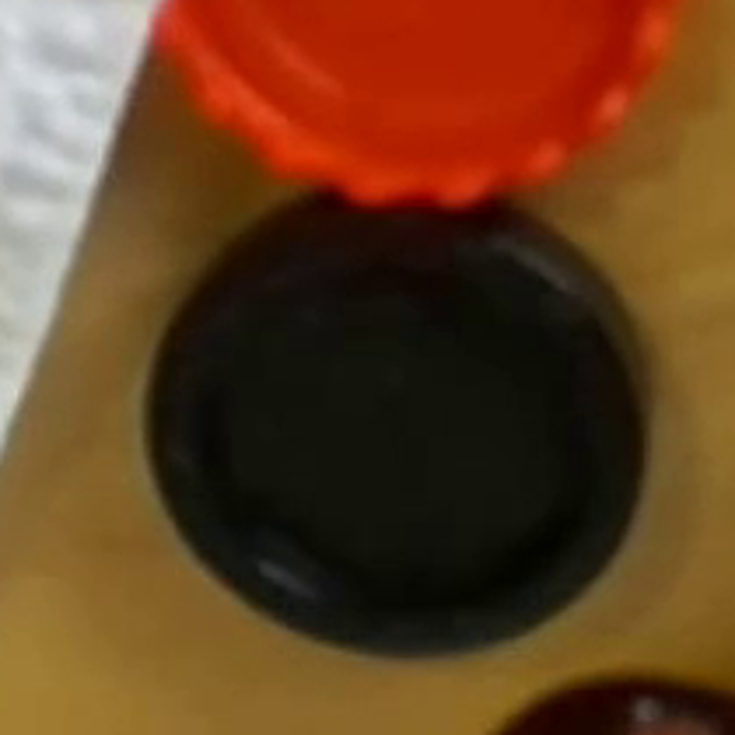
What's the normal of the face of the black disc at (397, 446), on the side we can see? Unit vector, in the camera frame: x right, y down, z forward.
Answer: x=-0.22, y=0.44, z=-0.87
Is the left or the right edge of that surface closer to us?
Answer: the right edge
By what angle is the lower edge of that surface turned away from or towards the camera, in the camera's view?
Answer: 29° away from the camera
